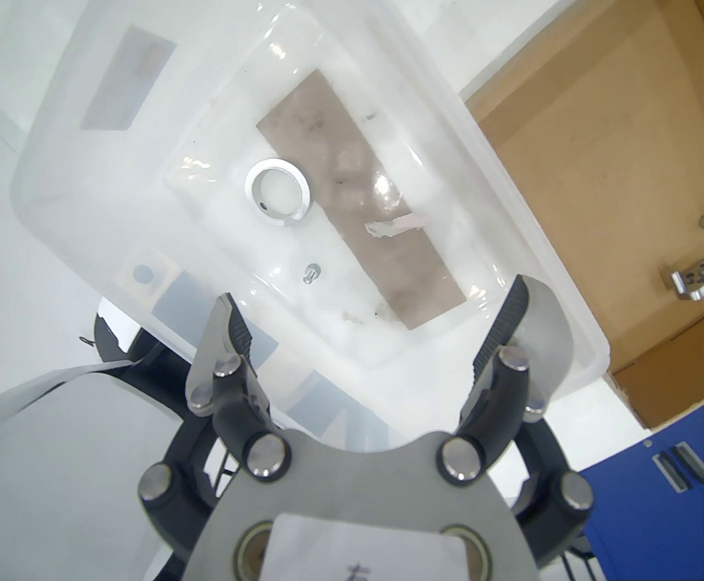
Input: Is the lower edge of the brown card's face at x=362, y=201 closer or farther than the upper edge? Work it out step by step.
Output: Normal (right, down, forward): (-0.07, 0.47, -0.88)
Result: Farther.
